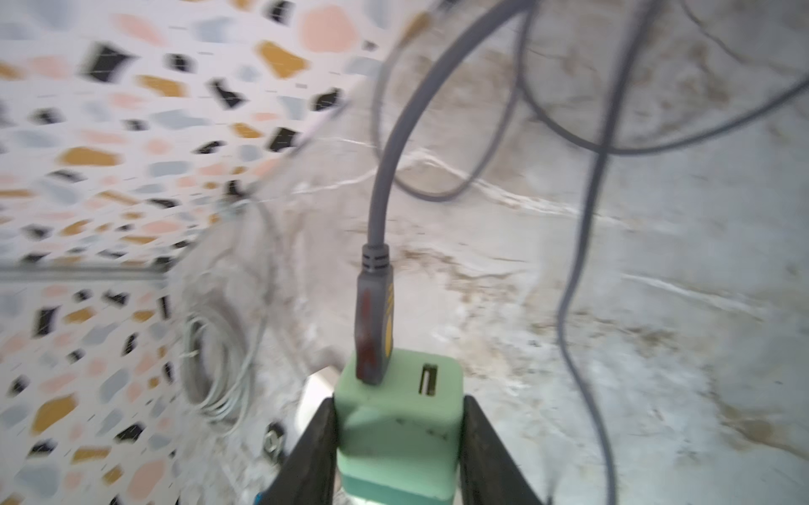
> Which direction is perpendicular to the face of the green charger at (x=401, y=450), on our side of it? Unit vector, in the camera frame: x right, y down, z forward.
x=-0.16, y=0.23, z=-0.96
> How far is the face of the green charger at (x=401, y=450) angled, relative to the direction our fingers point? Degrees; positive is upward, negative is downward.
13
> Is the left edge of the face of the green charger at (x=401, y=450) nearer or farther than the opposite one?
farther
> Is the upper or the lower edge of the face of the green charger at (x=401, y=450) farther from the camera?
the lower edge
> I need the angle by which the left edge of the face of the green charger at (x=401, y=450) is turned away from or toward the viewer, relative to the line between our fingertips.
10 deg away from the viewer
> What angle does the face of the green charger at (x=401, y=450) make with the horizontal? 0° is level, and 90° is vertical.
29 deg
